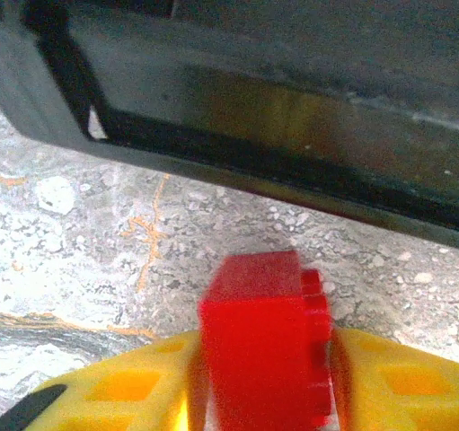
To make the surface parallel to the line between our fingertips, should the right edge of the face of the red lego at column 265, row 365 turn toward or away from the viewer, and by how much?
Turn it 3 degrees away from the viewer.
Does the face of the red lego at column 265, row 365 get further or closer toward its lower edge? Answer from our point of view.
Further.
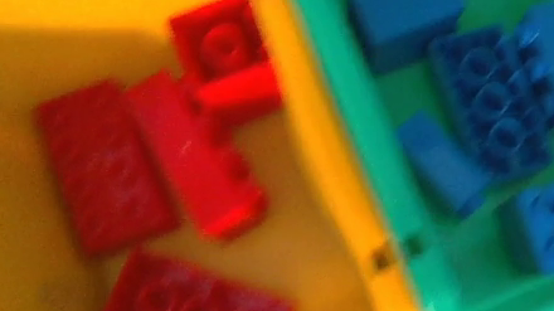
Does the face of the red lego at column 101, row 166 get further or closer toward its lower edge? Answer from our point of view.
Closer.
